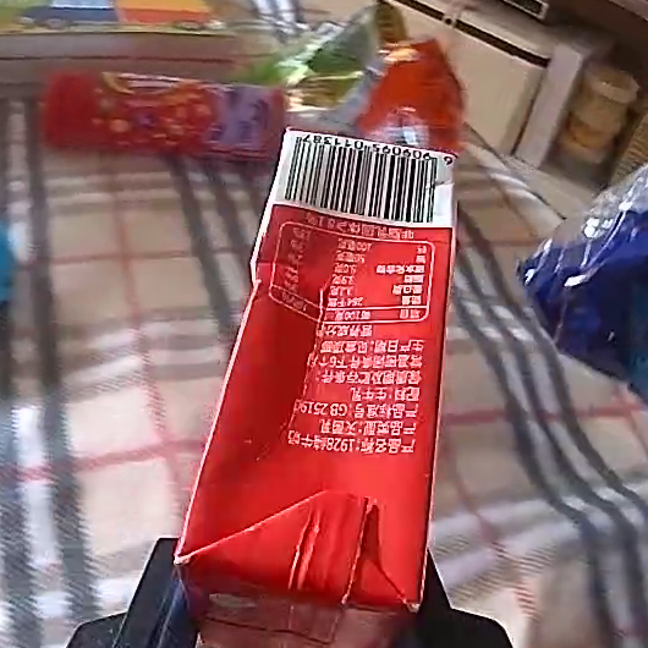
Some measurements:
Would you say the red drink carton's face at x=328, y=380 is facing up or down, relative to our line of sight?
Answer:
Up.
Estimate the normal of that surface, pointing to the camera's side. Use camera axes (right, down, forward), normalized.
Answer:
[0.05, -0.60, -0.80]
